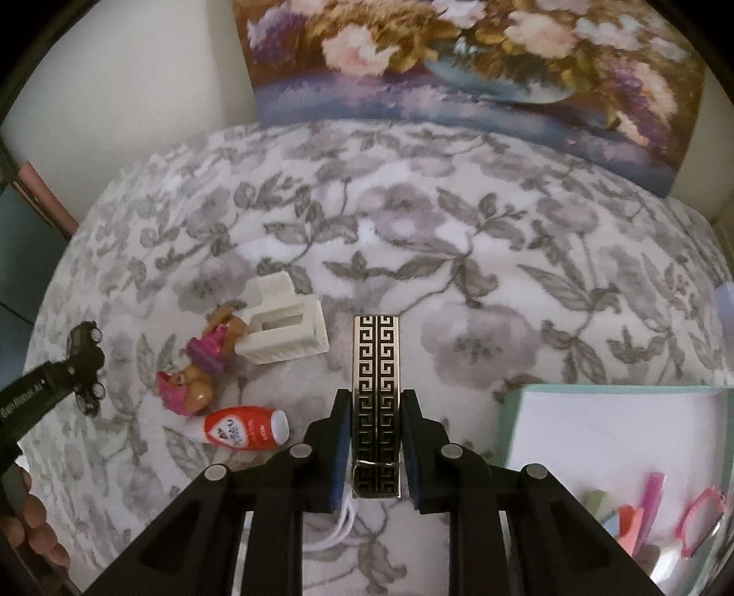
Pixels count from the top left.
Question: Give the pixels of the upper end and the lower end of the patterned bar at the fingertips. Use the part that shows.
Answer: (374, 314) and (378, 498)

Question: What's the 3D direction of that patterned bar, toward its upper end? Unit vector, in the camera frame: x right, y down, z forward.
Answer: [-0.01, -0.91, 0.41]

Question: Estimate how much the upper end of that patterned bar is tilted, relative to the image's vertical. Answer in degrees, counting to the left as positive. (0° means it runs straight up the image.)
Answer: 1

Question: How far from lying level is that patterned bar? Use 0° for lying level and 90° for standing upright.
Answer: 3 degrees.

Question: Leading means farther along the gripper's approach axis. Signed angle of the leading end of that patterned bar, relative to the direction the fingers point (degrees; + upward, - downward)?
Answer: 56

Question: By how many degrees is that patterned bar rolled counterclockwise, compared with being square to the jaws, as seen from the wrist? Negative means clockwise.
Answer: 1

